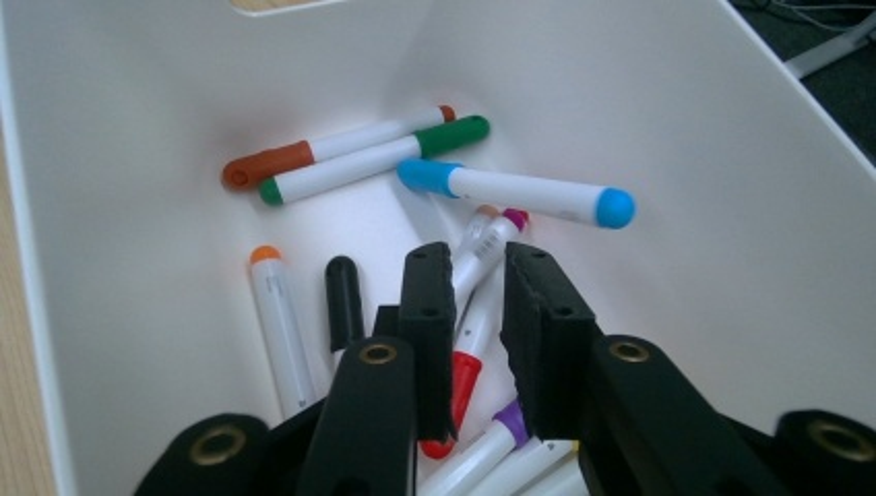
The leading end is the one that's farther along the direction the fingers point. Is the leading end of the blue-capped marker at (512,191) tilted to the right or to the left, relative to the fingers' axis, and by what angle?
Left by 40 degrees.
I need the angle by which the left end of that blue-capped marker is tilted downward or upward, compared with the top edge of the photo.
Up by 11 degrees.
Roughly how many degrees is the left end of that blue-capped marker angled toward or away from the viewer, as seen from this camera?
Away by 43 degrees.
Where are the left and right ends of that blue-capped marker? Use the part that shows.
(397,168) and (634,214)
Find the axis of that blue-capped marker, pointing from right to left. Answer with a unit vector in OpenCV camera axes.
[-0.65, -0.24, 0.72]
